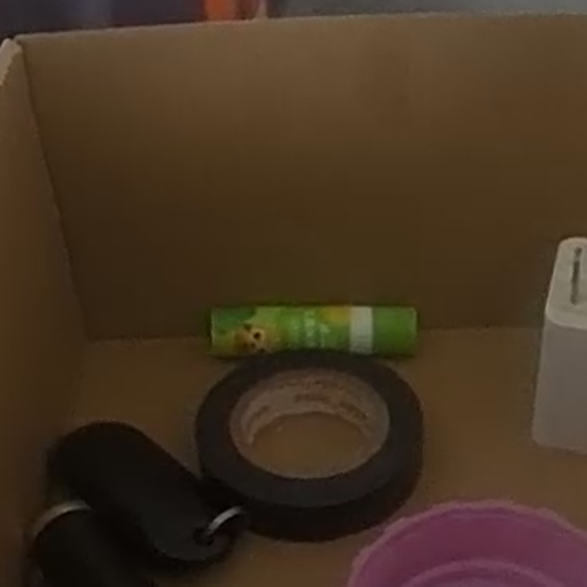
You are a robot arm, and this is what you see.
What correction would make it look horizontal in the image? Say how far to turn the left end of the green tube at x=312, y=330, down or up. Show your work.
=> Ends: left x=208, y=329; right x=417, y=330
Result: 0°
